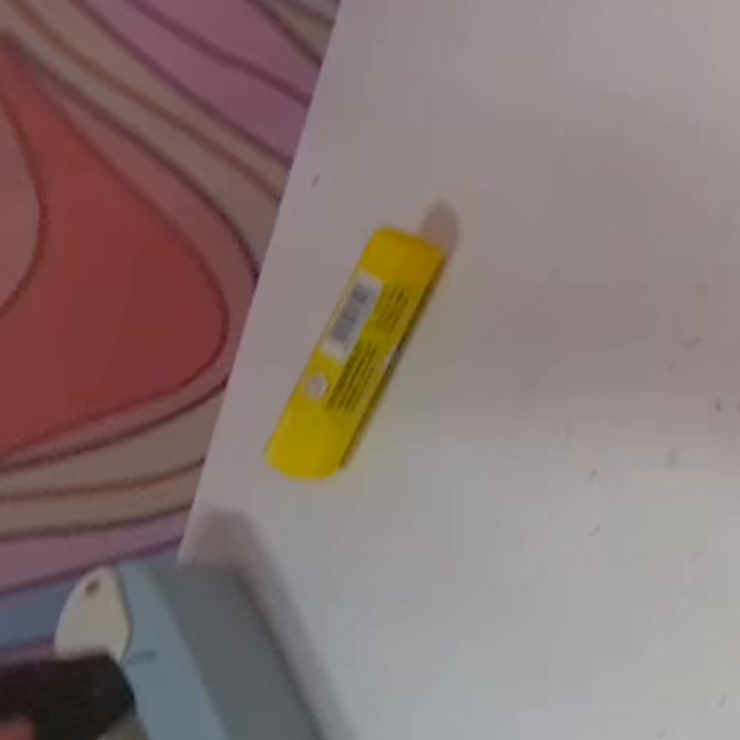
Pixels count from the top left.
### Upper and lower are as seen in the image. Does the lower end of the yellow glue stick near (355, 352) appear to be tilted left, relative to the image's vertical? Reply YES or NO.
YES

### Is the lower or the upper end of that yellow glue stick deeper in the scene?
The lower end.

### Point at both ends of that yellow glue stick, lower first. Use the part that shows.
(293, 477) and (414, 235)

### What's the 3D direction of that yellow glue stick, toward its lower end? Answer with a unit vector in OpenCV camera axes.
x=-0.37, y=0.89, z=0.28

